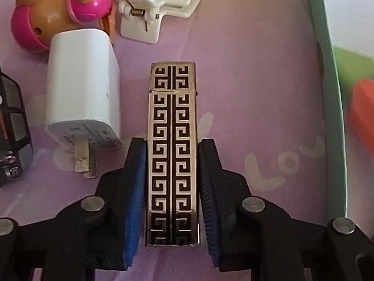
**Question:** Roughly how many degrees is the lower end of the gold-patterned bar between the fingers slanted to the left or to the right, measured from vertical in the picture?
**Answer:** 1 deg to the left

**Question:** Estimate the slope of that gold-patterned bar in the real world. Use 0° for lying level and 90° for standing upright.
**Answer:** 1 deg

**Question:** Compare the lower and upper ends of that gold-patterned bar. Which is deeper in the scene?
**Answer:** the upper end

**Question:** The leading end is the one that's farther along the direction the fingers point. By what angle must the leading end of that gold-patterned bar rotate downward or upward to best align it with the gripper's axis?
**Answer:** turn it 42 deg downward

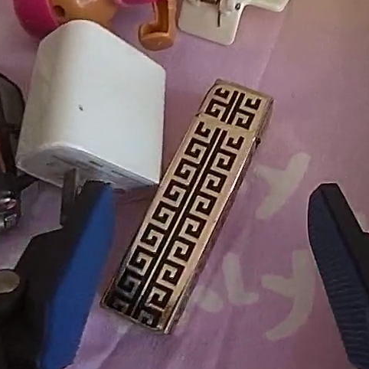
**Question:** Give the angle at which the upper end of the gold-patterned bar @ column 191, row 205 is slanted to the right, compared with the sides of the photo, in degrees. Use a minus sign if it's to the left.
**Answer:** 25

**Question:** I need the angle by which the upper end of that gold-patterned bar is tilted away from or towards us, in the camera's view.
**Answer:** 15 deg away from us

